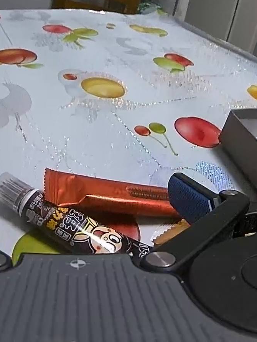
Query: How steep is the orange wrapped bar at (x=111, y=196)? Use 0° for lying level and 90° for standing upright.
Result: 8 deg
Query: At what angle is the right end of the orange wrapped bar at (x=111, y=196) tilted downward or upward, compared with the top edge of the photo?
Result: 9 deg downward
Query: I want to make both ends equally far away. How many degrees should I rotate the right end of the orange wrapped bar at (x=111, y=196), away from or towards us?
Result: turn it 19 deg towards us
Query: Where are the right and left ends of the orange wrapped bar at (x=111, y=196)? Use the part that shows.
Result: (x=180, y=205) and (x=42, y=184)
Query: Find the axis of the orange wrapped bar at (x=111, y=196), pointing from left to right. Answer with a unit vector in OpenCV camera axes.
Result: (0.92, 0.17, 0.35)
